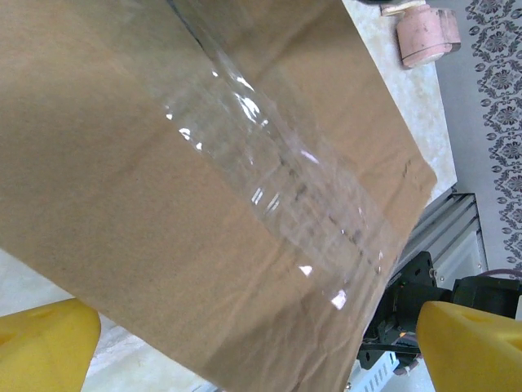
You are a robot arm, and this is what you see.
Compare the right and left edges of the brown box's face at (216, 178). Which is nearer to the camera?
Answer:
the left edge
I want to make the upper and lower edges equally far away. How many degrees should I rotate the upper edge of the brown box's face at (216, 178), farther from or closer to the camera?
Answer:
turn it 7 degrees closer to the camera
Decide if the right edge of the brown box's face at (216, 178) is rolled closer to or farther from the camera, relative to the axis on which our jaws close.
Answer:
farther from the camera
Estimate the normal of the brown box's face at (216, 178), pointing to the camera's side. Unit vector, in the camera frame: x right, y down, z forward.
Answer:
[0.60, -0.06, -0.79]
